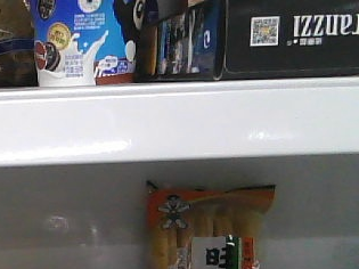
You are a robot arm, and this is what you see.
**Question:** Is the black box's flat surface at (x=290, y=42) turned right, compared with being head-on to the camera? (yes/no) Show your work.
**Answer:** Normal (right, down, forward): x=0.27, y=0.00, z=-0.96
Result: Yes

